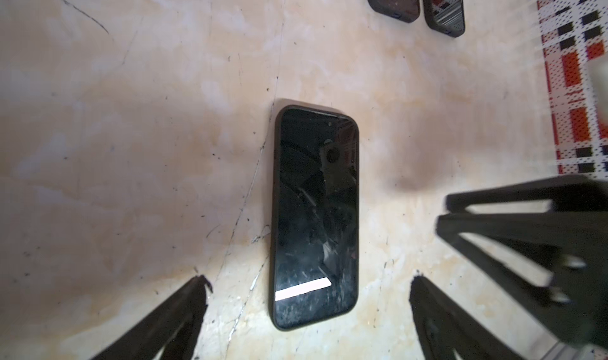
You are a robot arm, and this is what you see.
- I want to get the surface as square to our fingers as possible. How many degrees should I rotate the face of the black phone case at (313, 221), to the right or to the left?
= turn it 30° to the left
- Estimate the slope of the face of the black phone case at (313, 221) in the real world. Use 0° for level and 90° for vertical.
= 1°
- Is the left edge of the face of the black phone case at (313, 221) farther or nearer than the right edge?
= nearer
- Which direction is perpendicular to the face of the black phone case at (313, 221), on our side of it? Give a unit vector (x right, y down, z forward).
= (0.44, -0.02, -0.90)
